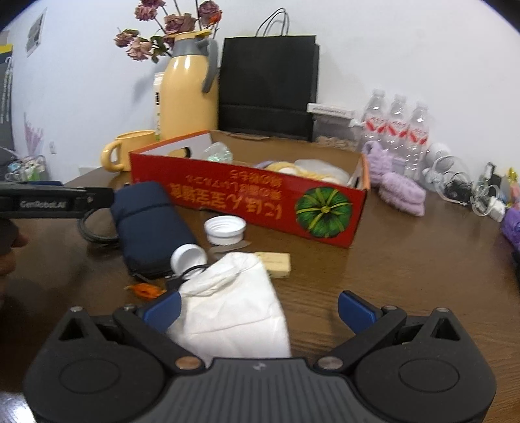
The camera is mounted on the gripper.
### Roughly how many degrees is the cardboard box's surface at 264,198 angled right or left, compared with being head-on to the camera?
left by 23 degrees

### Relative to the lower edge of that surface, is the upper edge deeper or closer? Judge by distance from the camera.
closer

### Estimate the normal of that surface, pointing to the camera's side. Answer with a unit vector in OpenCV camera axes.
(-0.37, 0.43, -0.82)

